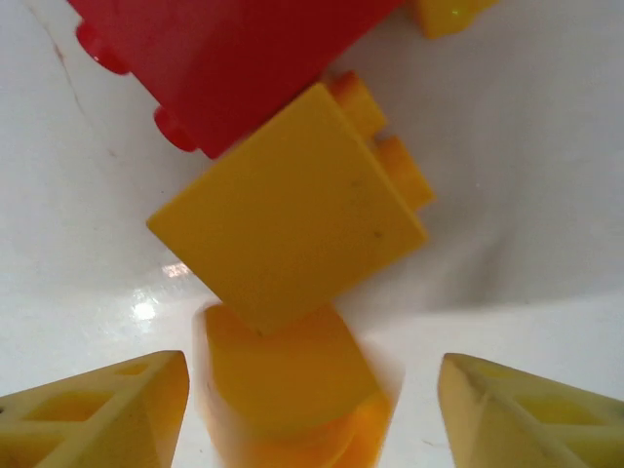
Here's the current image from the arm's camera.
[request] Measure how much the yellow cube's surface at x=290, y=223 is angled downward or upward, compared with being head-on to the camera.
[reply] Downward by 26°
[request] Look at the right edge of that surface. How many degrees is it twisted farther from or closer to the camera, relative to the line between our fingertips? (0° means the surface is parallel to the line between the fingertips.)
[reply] Closer to the camera by 2°
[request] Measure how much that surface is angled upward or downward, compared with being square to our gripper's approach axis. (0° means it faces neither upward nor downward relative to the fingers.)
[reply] Downward by 1°
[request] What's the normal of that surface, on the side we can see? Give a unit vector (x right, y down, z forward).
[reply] (-0.04, 0.46, -0.89)
